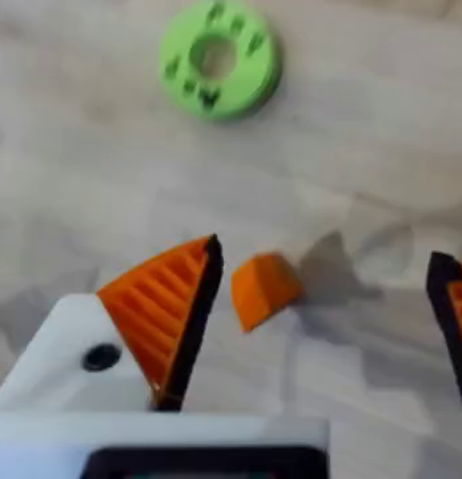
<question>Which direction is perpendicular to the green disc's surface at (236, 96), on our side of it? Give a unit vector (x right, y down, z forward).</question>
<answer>[-0.38, -0.01, -0.93]</answer>
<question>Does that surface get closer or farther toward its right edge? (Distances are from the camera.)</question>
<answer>closer</answer>
